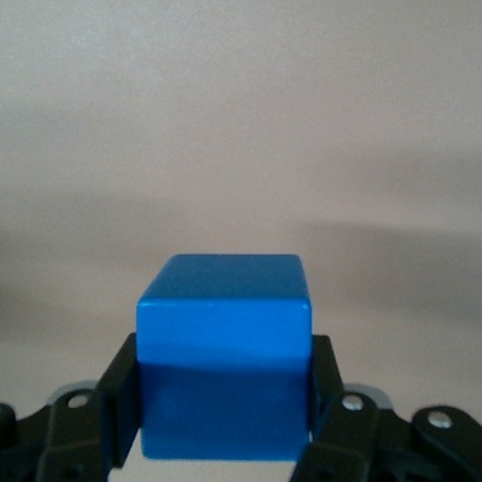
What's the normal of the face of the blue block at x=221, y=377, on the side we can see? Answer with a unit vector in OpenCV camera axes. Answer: (-0.05, 0.20, -0.98)
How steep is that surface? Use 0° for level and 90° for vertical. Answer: 11°
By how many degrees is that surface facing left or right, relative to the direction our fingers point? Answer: 0°
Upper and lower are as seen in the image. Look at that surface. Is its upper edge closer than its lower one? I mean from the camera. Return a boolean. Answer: true
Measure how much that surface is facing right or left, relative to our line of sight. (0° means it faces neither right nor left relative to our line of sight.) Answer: left by 5°
